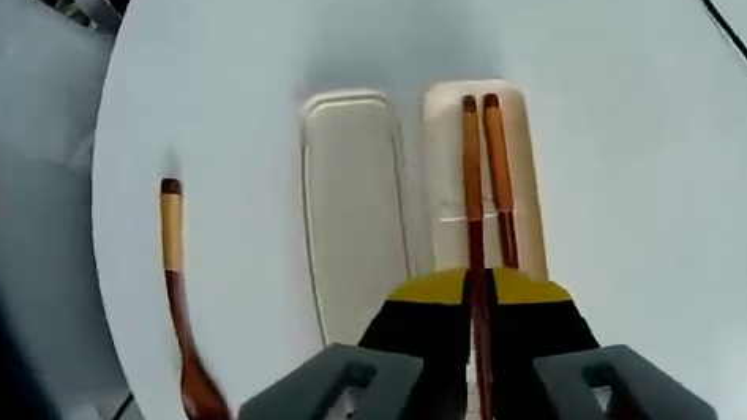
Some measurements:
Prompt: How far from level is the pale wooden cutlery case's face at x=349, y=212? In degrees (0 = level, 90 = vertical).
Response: 1 degree

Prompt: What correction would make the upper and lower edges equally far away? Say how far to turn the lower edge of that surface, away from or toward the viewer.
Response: turn it 3 degrees away from the viewer

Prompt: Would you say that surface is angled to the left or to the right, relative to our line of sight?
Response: to the left

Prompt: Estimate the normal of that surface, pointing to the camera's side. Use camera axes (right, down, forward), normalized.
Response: x=-0.16, y=-0.07, z=-0.98

